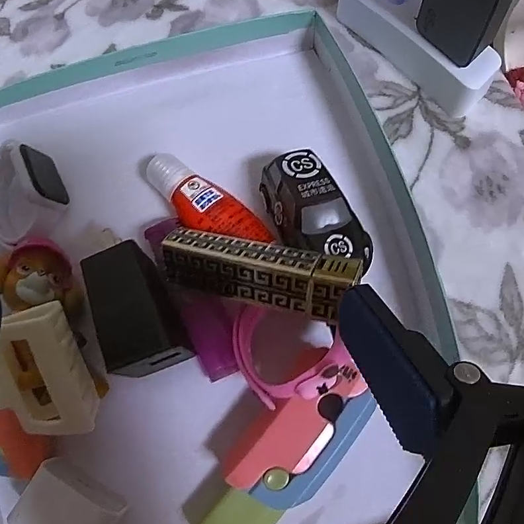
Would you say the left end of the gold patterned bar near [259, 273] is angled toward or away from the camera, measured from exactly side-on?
away from the camera

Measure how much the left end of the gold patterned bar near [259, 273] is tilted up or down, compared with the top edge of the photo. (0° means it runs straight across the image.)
14 degrees up

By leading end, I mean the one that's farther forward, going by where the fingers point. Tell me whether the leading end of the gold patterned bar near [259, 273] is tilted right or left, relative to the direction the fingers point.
left

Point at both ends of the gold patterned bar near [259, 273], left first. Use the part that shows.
[161, 247] and [357, 296]

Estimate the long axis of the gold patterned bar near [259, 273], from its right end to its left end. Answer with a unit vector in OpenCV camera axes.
(-0.91, -0.22, 0.36)

